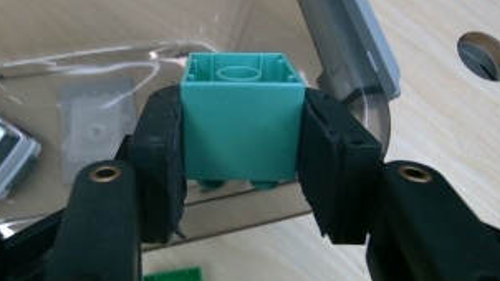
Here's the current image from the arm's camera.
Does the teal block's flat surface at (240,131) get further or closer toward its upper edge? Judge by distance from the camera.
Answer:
Closer
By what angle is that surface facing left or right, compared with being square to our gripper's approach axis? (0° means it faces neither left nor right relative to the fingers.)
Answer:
Left by 2 degrees
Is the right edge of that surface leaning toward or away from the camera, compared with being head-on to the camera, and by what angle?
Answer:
Away by 4 degrees
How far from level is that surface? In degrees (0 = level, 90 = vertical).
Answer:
37 degrees
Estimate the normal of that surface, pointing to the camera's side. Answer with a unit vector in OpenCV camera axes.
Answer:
[0.09, 0.32, -0.94]
